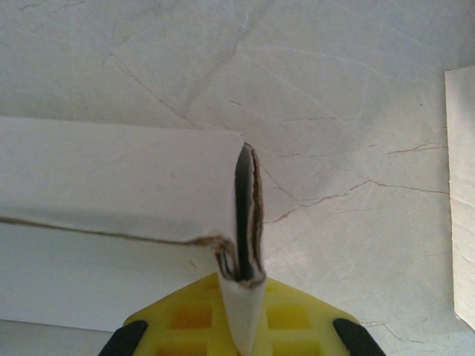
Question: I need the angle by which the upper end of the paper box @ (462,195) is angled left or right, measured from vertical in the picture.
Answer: 0°.

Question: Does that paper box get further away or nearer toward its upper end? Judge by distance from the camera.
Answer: Nearer.

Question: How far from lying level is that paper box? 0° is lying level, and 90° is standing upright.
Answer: 1°.

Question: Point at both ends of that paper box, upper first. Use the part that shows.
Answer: (461,68) and (463,326)

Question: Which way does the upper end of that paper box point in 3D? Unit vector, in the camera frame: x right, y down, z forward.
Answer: x=-0.21, y=-0.94, z=-0.26

